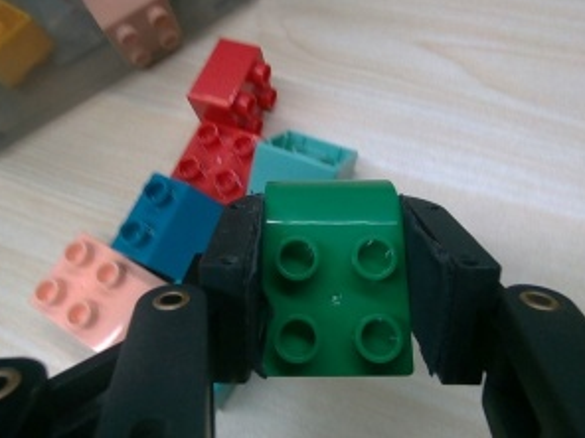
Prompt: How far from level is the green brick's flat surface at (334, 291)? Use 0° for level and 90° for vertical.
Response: 15 degrees

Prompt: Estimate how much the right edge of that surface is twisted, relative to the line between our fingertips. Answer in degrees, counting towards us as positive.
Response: 2

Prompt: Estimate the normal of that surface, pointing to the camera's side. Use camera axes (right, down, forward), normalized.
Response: (-0.04, -0.10, -0.99)

